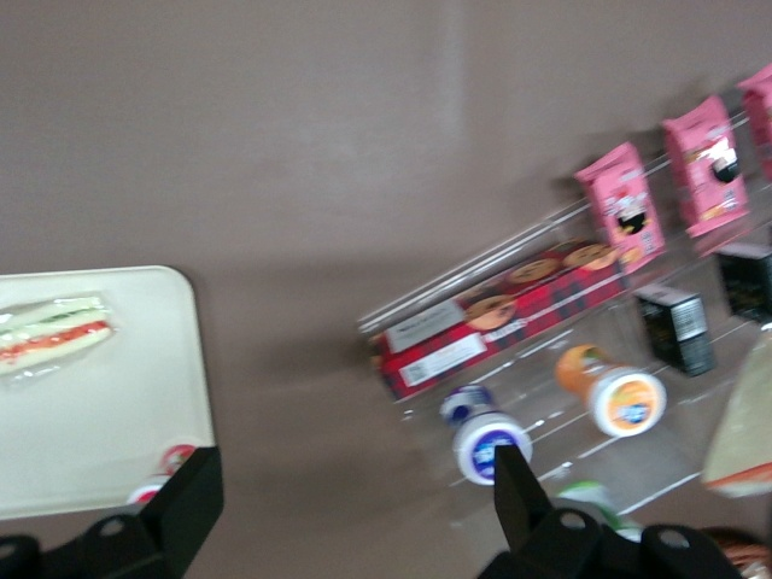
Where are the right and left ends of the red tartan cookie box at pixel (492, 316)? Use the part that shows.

(617, 256) and (377, 371)

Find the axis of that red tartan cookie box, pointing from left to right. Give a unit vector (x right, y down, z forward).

[0.90, -0.43, -0.02]

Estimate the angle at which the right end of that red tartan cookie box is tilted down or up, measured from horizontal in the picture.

up by 26 degrees

